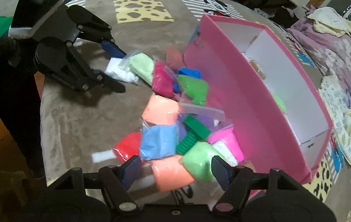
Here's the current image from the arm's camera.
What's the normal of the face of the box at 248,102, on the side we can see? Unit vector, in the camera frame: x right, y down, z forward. [-0.84, 0.26, -0.47]
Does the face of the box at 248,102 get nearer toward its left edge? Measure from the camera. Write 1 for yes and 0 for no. 0
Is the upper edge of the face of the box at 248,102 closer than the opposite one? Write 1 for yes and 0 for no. 1
